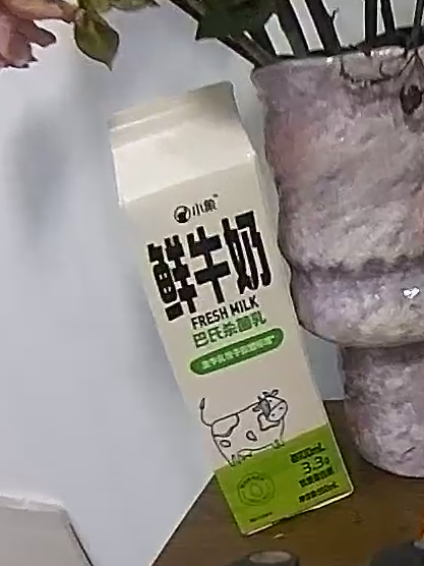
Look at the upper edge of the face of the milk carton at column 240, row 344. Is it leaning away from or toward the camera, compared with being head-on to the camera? Toward
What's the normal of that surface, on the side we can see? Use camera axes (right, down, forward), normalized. x=0.09, y=0.27, z=-0.96
